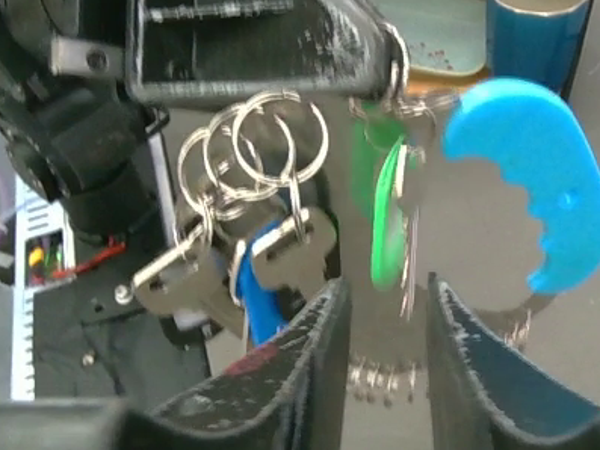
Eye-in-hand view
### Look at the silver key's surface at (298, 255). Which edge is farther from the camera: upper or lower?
Lower

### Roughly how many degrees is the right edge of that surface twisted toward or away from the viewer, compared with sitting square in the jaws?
27° away

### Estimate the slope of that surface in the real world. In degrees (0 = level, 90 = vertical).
79°

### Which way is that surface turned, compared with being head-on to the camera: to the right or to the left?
Right

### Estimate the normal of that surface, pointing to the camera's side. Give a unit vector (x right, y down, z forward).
x=0.34, y=0.57, z=-0.75

